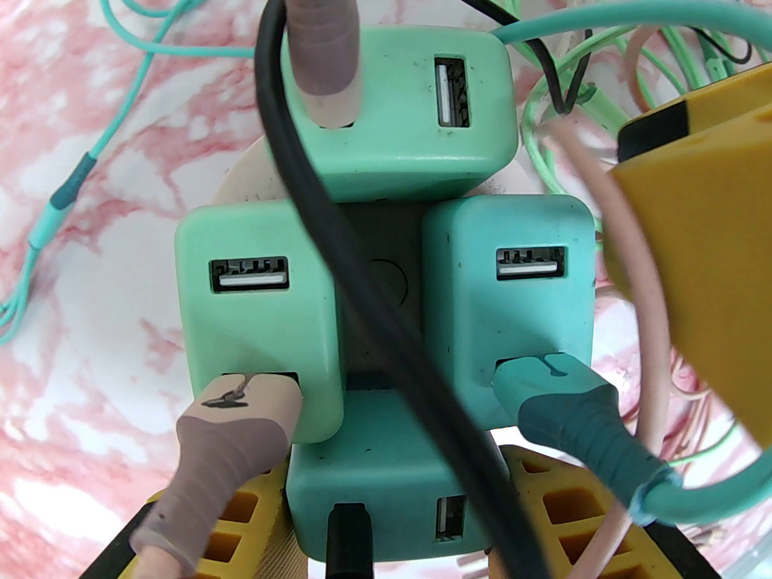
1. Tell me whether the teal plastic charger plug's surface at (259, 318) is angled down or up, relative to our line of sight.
down
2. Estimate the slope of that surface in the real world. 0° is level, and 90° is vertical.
1 deg
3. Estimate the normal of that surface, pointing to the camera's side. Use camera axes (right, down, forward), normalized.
(0.06, 0.14, -0.99)
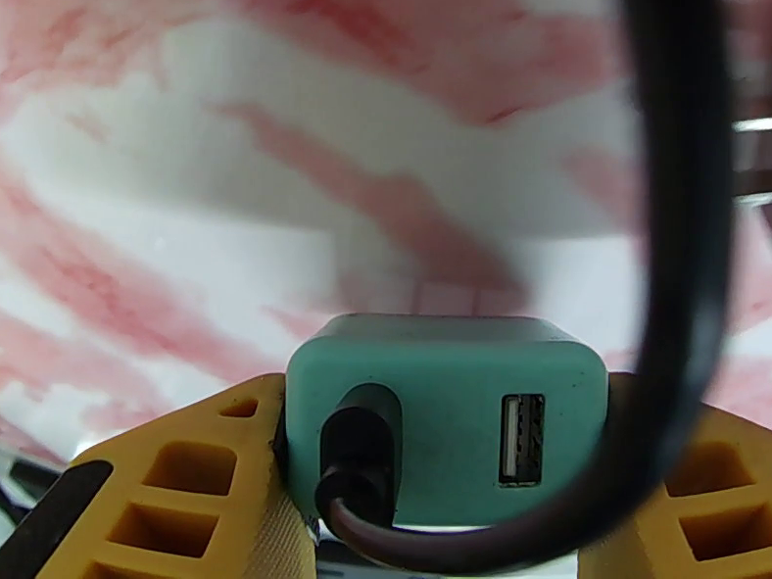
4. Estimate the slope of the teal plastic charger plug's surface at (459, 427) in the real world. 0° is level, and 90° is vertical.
34 deg
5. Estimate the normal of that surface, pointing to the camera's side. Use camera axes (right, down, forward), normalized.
(-0.11, 0.23, -0.97)
